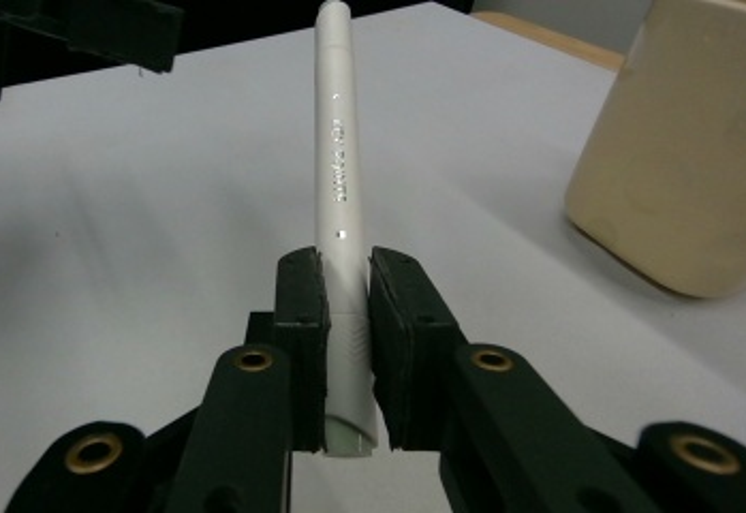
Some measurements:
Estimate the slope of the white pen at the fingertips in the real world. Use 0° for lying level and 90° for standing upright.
19°
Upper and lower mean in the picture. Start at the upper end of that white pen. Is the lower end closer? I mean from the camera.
yes
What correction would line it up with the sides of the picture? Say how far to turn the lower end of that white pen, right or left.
turn it left by 3°
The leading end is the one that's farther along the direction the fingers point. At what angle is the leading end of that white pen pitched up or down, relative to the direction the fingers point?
up by 45°
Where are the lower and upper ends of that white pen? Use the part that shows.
355,456 and 328,1
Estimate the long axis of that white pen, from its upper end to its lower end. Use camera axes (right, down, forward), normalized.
x=0.08, y=0.89, z=-0.45
